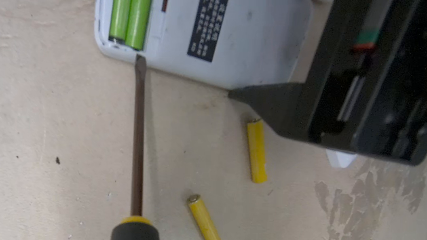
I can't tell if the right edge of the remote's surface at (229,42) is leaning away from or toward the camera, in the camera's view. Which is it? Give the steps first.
Normal (right, down, forward): x=0.58, y=0.04, z=-0.82
Result: away
